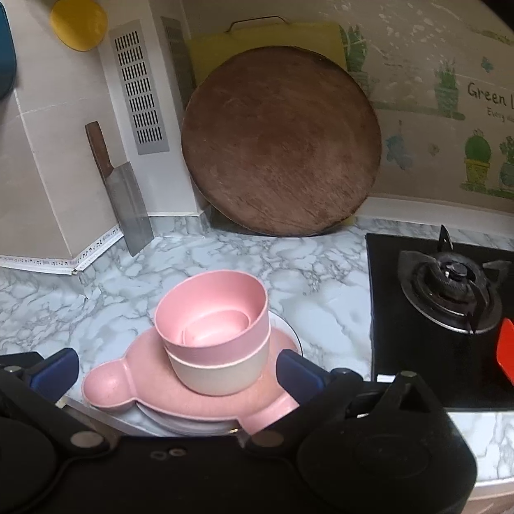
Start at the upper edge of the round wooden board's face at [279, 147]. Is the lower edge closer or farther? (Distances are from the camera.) Farther
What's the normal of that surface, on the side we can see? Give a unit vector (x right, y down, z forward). x=-0.14, y=0.56, z=-0.82
